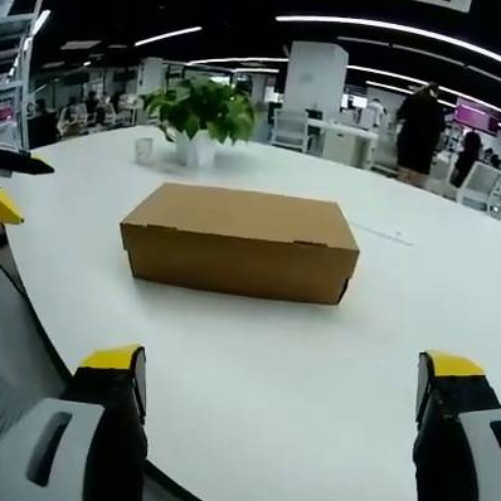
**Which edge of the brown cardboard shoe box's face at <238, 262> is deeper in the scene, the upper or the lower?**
Lower.

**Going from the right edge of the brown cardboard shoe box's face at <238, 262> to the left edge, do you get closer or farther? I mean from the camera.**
Farther.

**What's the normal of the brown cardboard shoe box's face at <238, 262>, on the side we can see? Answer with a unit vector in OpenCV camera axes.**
(-0.11, 0.56, -0.82)

